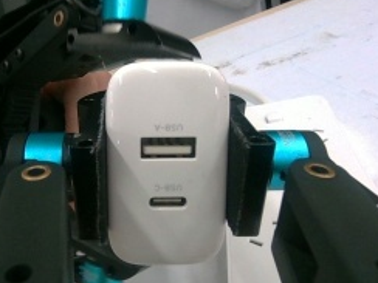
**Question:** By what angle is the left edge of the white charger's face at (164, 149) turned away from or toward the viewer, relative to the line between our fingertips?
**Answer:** Away from the viewer by 1 deg

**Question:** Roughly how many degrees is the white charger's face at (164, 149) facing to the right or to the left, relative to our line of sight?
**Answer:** To the right by 5 deg

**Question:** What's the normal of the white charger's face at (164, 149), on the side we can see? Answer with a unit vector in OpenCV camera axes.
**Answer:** [0.16, 0.11, -0.98]

